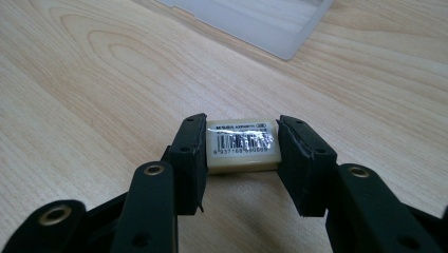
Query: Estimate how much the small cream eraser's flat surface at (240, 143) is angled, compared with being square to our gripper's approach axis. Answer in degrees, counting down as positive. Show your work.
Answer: Normal (right, down, forward): (0.01, -0.44, -0.90)
Fingers: (-0.01, -0.31, 0.95)
Result: -44
